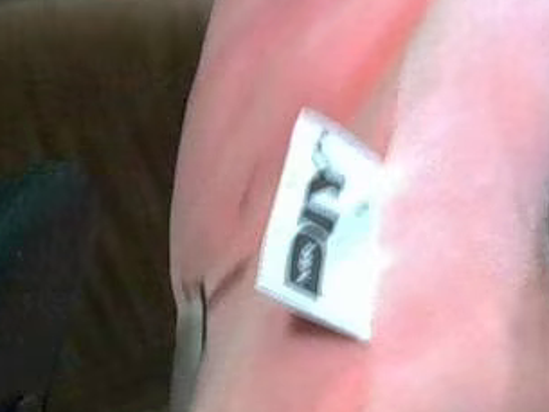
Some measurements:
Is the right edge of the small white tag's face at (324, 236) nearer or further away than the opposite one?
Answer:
further away
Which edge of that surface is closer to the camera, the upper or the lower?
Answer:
lower
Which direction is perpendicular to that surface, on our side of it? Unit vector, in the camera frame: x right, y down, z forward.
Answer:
(0.45, -0.35, -0.82)
